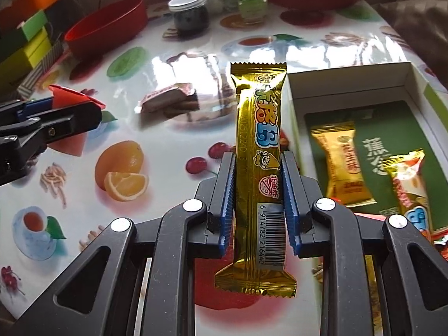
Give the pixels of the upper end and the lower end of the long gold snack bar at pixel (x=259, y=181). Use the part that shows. (x=261, y=63) and (x=256, y=297)
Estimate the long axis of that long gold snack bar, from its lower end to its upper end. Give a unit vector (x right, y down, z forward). [0.08, -0.96, 0.28]
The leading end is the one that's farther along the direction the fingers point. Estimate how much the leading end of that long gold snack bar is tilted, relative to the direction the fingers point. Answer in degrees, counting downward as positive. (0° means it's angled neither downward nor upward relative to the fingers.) -42
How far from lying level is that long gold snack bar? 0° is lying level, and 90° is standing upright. 14°.
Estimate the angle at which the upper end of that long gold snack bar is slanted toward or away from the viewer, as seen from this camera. Away by 17°.
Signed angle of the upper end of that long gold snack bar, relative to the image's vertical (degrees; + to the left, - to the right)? -1
